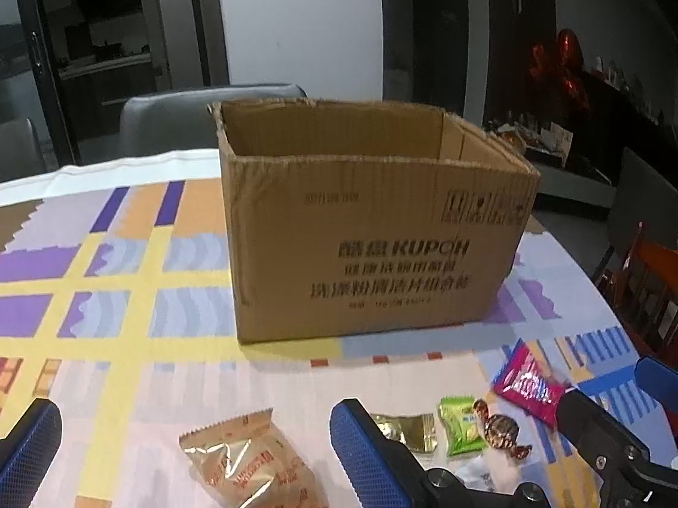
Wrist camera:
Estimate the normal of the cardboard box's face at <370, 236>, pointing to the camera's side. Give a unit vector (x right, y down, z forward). [0.26, 0.60, -0.75]
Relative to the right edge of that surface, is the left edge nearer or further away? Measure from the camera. Nearer
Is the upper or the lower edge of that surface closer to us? Upper
